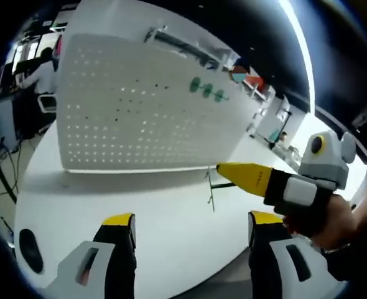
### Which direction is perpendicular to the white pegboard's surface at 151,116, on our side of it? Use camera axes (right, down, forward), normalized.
[0.46, 0.58, -0.67]

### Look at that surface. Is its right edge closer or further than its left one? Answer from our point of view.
Further

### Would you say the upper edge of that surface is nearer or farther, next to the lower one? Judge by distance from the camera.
Nearer

